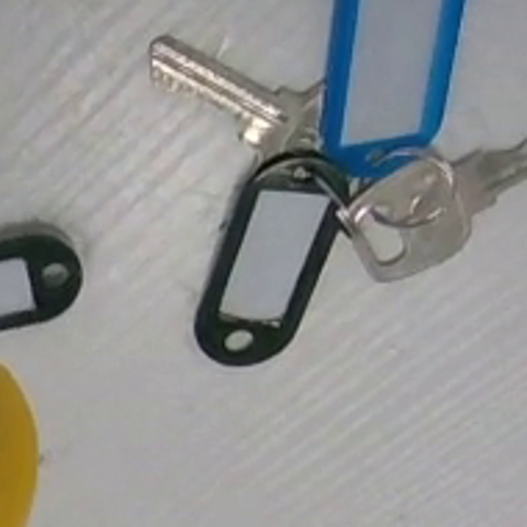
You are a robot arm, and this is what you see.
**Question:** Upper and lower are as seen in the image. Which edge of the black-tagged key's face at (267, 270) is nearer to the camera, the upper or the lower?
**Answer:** upper

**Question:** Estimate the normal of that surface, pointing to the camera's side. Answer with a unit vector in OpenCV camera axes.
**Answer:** x=0.12, y=0.38, z=-0.92

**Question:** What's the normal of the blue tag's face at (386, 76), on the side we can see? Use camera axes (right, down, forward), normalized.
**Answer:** x=0.20, y=0.31, z=-0.93

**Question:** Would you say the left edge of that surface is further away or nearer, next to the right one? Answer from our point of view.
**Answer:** nearer

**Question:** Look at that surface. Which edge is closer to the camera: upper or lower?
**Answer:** upper

